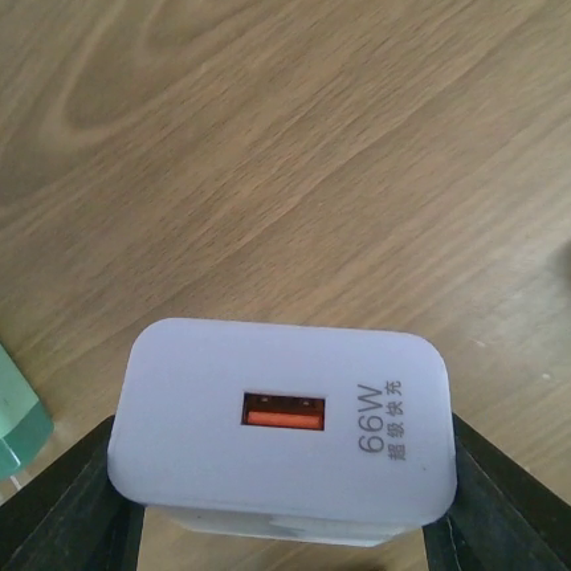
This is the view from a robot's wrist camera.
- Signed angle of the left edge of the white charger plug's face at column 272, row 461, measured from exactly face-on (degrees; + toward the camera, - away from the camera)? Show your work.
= Normal (right, down, forward): (-0.04, -0.44, -0.90)
Result: -3
